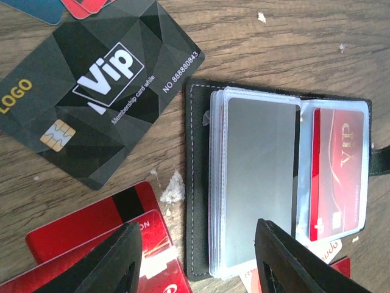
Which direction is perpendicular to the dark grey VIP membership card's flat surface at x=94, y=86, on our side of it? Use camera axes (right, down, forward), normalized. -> [0.43, 0.04, -0.90]
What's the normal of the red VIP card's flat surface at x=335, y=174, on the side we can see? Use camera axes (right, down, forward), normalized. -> [0.44, 0.05, -0.90]
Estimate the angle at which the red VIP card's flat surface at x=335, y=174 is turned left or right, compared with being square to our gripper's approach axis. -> right by 28 deg
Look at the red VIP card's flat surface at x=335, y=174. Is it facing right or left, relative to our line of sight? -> right
